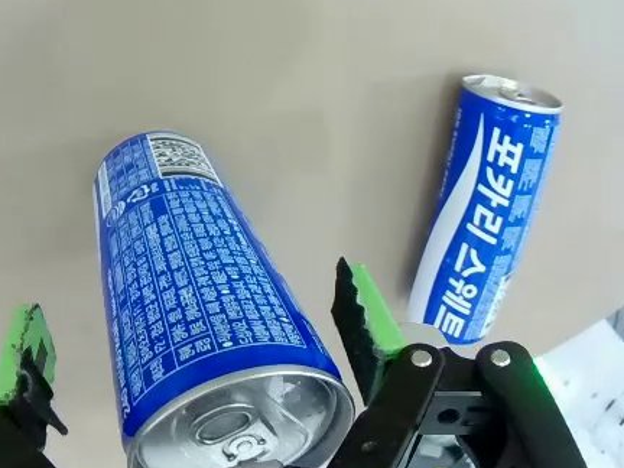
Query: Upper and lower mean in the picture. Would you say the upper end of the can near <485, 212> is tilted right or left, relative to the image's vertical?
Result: right
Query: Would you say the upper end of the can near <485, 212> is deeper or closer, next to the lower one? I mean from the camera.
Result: closer
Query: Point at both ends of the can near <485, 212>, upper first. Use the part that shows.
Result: <515, 80> and <442, 340>
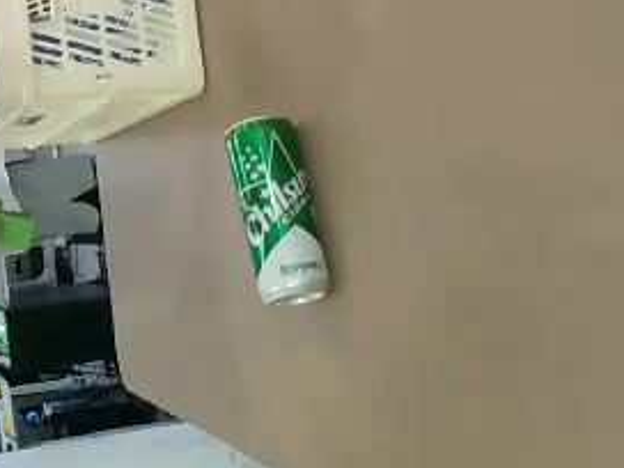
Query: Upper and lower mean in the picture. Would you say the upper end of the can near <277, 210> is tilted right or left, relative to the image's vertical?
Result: left
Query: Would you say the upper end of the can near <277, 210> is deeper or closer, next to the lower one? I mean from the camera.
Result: deeper
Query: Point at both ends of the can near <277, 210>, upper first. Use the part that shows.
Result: <255, 117> and <296, 304>
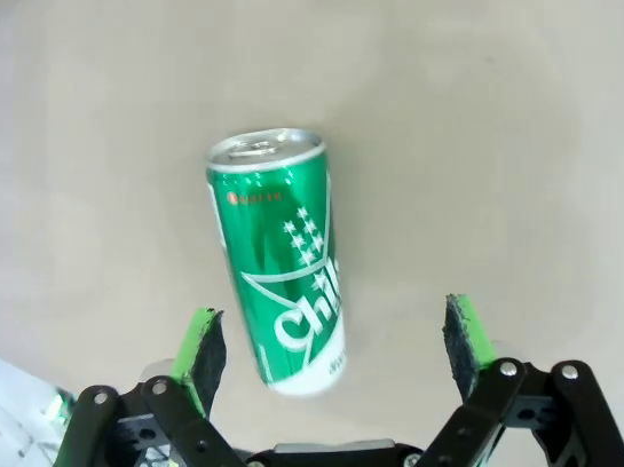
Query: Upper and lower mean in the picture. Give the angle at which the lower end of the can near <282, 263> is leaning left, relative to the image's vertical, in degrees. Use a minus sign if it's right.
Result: -11
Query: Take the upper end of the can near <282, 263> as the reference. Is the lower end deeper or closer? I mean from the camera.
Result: deeper
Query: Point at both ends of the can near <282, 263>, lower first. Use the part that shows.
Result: <309, 394> and <260, 131>
